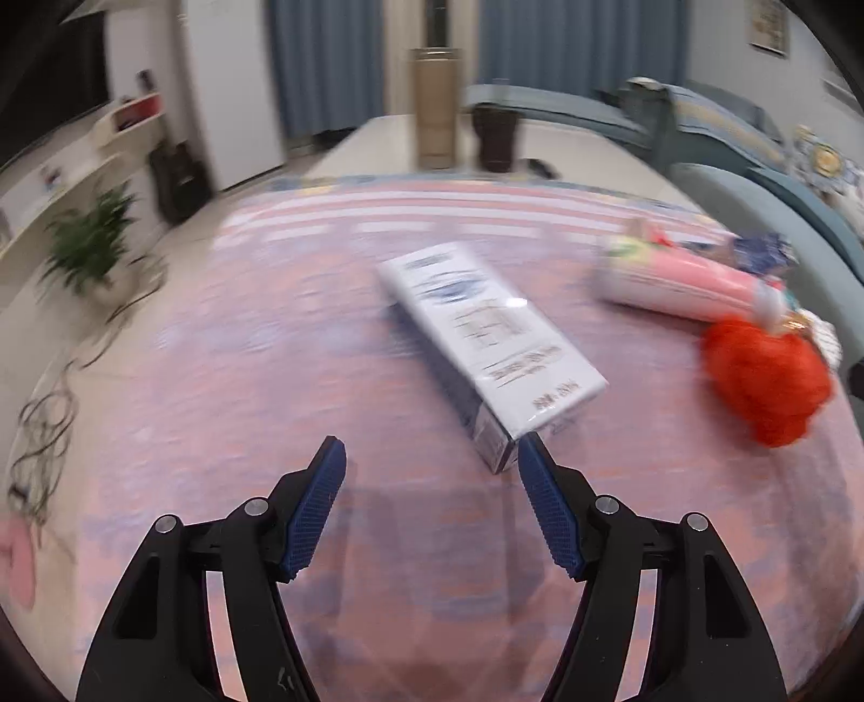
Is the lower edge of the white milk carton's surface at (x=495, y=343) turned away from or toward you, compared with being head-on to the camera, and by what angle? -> Toward by 42 deg
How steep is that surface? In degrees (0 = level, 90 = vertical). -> 1 deg
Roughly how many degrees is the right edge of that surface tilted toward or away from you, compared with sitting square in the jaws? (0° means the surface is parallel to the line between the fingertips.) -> Toward by 1 deg
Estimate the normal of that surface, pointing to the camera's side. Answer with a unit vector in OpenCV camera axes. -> [-0.01, -0.65, -0.76]
